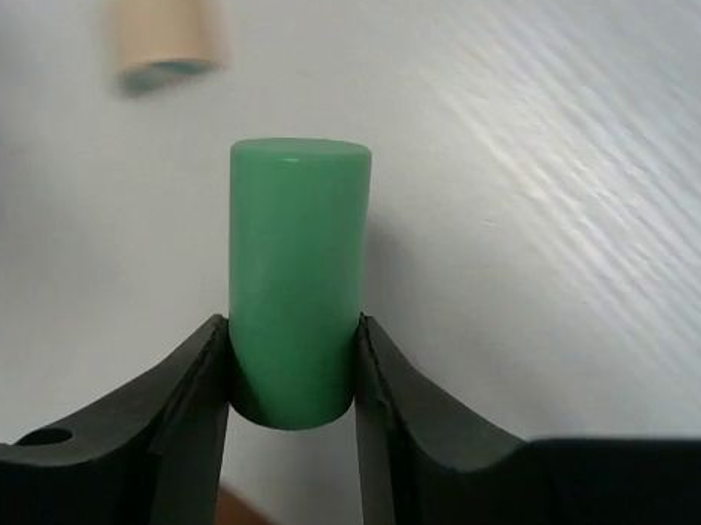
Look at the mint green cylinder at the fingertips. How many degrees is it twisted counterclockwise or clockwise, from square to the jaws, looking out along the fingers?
3° CW
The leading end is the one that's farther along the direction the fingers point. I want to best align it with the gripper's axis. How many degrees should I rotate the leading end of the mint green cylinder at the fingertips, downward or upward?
turn it 56° down
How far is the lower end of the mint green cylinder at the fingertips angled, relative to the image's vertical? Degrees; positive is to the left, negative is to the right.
2
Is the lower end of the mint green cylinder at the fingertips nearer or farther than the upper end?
farther
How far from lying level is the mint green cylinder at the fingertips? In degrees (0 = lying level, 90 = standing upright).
13°
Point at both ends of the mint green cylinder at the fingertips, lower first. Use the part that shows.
(293, 429) and (303, 139)
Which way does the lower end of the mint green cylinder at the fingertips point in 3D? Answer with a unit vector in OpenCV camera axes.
(-0.06, 0.96, 0.28)
